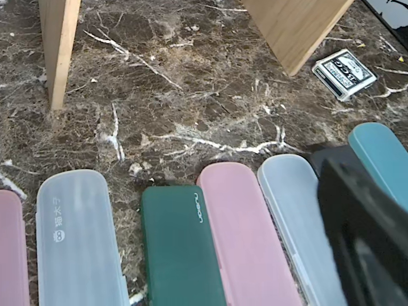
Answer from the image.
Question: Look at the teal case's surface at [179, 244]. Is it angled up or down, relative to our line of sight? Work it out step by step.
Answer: Normal (right, down, forward): [0.35, -0.42, -0.84]
Result: up

